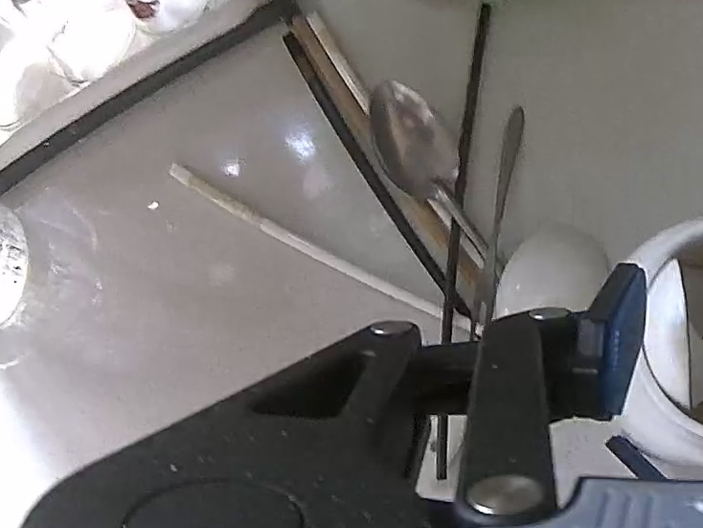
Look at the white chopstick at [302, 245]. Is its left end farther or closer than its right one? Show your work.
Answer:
Ends: left [170, 168]; right [441, 314]
Axis, right to left (right, down, forward): [-0.83, -0.39, 0.39]
Result: Farther
